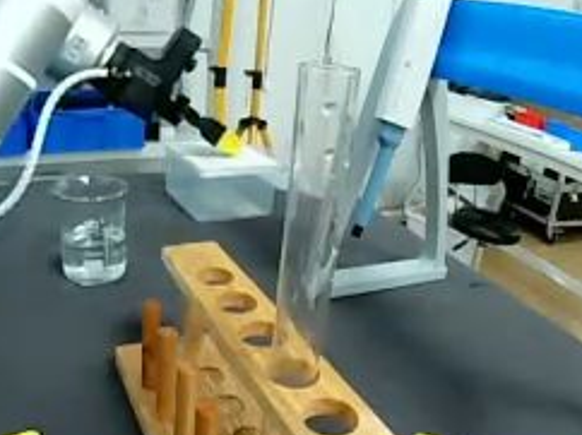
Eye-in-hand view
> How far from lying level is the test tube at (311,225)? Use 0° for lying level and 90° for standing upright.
85°
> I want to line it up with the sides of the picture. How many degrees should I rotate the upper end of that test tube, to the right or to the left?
turn it 7° to the left
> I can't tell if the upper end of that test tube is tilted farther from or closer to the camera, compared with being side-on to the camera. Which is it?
closer to the camera
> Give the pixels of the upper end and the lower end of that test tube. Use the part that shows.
(328,63) and (289,386)
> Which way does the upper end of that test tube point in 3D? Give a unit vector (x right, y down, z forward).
(0.09, -0.90, -0.42)
